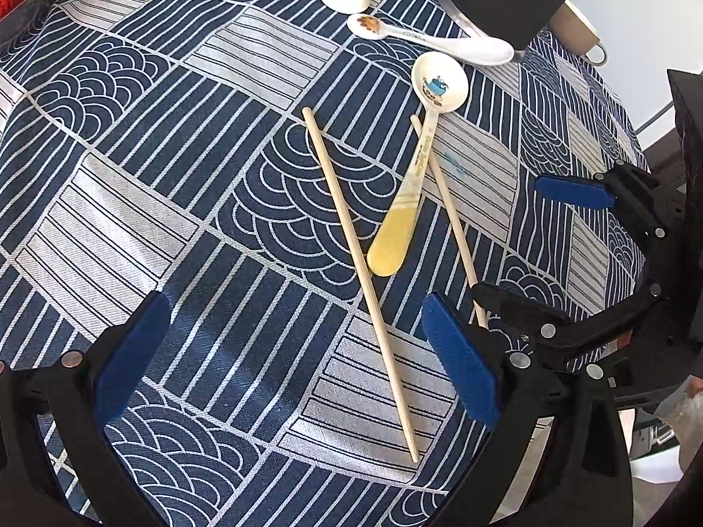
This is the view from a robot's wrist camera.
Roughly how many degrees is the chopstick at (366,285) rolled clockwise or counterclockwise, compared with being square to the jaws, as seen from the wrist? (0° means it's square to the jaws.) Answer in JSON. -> {"direction": "counterclockwise", "degrees": 19}
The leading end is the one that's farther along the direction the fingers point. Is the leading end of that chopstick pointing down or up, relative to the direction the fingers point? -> up
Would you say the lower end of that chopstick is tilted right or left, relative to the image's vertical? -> right
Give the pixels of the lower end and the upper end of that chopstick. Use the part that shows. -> (415,463) and (305,107)
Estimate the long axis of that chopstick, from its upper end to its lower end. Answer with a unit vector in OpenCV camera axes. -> (0.31, 0.95, -0.06)
